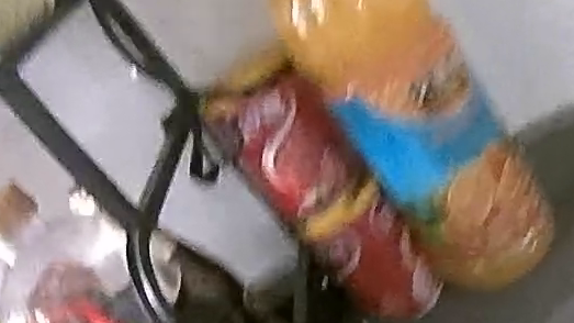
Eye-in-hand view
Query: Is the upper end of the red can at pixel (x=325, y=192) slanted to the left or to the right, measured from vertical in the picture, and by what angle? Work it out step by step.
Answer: Ends: upper (x=234, y=68); lower (x=418, y=318)
Result: Left by 36 degrees
